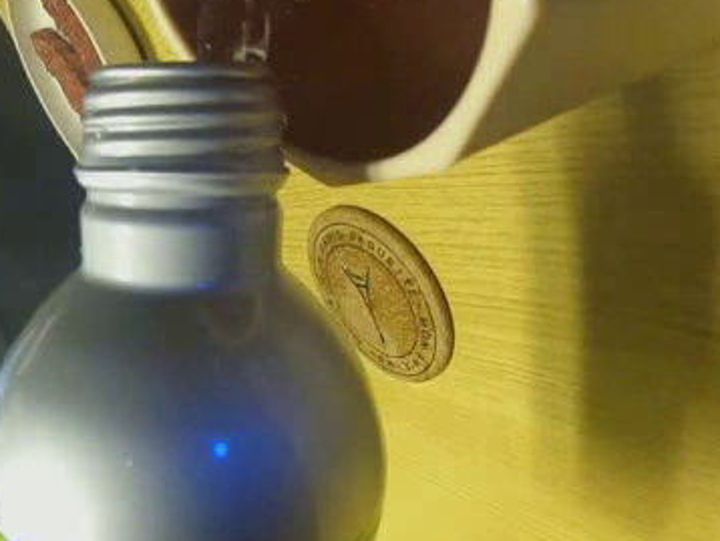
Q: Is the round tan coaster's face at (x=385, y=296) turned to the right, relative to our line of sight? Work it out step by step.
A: Normal (right, down, forward): x=-0.74, y=0.44, z=-0.50
Result: No.
